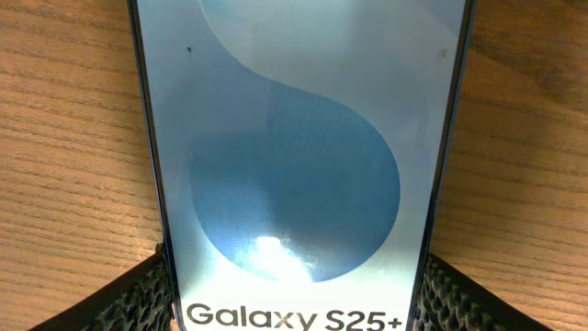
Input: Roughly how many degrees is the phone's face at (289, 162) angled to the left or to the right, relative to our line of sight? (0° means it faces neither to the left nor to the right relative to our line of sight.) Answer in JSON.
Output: {"direction": "left", "degrees": 2}
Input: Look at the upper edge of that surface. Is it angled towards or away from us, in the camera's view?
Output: towards
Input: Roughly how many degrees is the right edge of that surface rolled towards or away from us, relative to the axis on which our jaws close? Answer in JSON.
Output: {"direction": "towards", "degrees": 1}
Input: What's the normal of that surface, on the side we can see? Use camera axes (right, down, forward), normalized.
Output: [-0.03, 0.31, -0.95]
